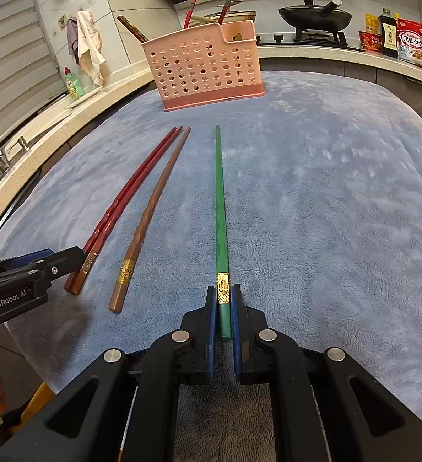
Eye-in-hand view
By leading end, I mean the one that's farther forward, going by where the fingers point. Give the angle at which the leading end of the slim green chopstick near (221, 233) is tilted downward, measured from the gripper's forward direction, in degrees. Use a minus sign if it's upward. -38
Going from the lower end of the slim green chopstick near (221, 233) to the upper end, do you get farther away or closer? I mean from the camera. Farther away
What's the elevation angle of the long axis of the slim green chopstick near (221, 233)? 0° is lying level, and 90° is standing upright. 1°
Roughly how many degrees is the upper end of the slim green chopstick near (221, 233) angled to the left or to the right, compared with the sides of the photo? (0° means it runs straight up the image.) 2° to the left
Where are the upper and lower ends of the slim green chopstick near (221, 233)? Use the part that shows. (217, 125) and (225, 340)
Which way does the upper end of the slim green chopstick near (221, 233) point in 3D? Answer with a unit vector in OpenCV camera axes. (0.00, -0.77, 0.64)
